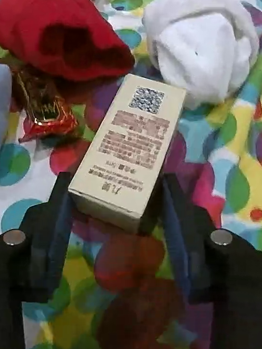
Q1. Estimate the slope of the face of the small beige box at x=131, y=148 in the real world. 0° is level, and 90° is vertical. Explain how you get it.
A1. Normal (right, down, forward): (0.02, -0.41, -0.91)
Up: (-0.02, -0.42, -0.91)
Result: 2 degrees

